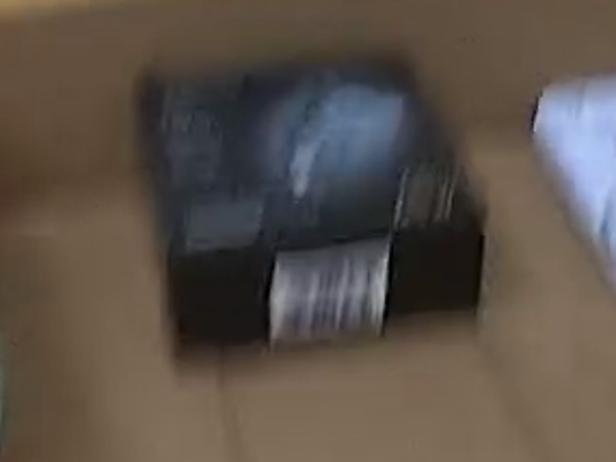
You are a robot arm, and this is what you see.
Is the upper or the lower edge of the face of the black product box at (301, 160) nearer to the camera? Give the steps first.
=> Normal (right, down, forward): x=0.01, y=-0.78, z=-0.62
Result: lower
